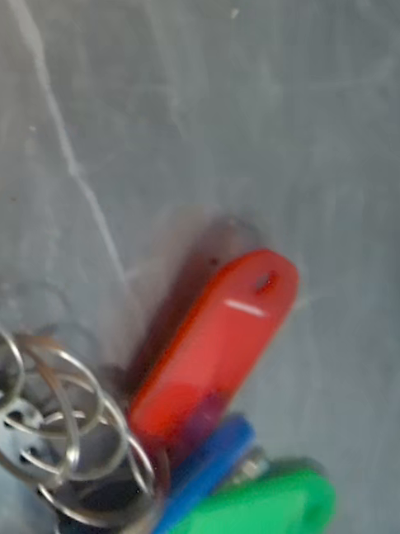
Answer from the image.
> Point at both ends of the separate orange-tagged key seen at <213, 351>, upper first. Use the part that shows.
<278, 254> and <149, 449>
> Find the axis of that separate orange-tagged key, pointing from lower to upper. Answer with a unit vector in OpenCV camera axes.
x=0.54, y=-0.84, z=-0.07
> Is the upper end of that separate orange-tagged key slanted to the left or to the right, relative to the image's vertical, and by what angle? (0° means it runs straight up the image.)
34° to the right
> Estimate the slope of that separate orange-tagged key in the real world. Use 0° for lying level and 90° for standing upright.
0°
